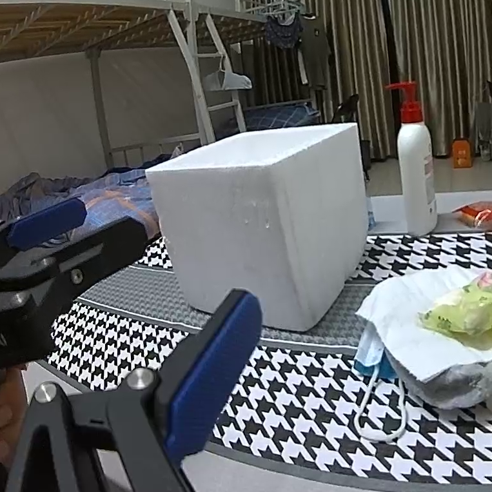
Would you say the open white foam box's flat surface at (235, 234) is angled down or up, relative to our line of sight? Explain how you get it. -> Normal (right, down, forward): [-0.57, 0.43, -0.70]
Result: Down.
